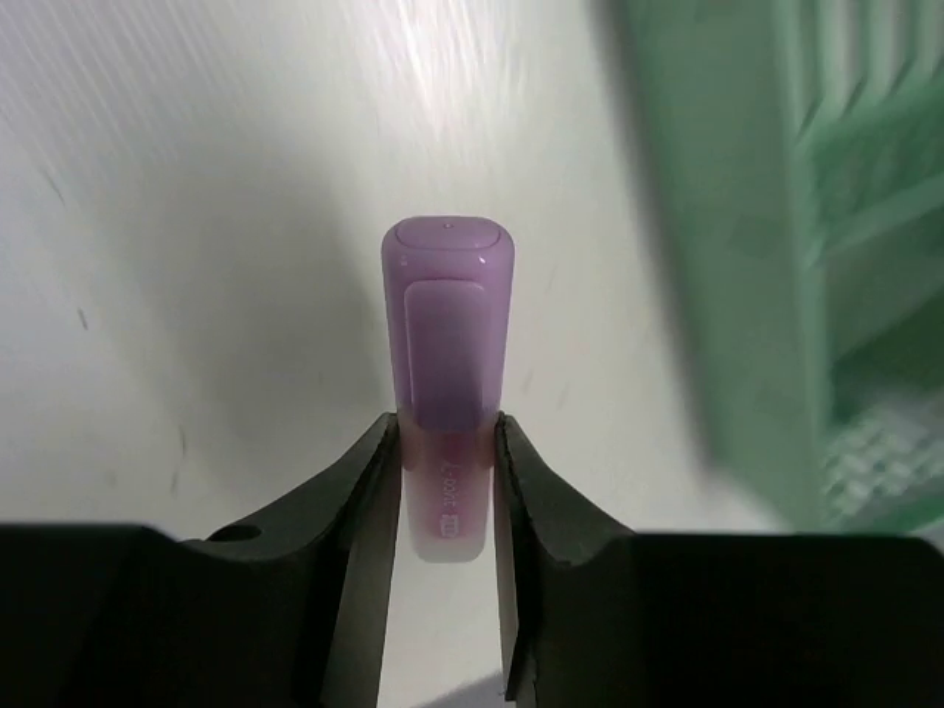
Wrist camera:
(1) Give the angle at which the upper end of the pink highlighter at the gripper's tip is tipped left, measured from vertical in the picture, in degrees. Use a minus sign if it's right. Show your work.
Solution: Ends: upper (445,216); lower (447,561)
Result: 0
